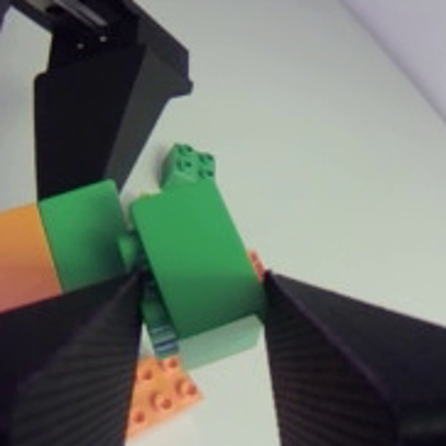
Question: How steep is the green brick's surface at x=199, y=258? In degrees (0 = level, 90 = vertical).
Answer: 33 degrees.

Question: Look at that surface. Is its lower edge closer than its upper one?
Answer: Yes.

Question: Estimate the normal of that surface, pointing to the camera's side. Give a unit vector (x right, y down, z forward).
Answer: (0.07, -0.37, -0.93)

